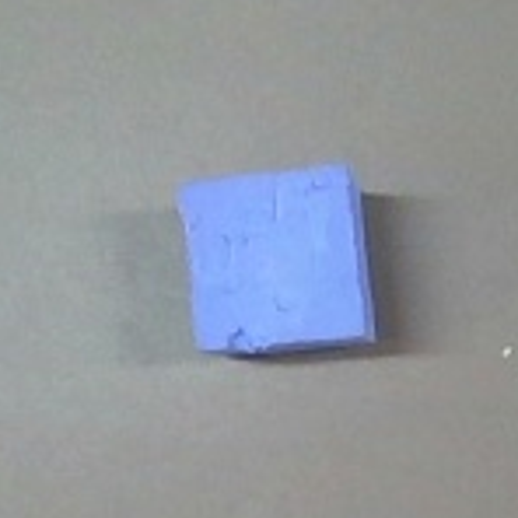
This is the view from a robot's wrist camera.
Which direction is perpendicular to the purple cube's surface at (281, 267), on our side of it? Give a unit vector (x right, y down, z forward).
x=-0.16, y=-0.10, z=-0.98

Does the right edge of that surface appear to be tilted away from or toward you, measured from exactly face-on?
toward

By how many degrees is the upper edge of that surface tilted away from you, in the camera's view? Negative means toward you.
6

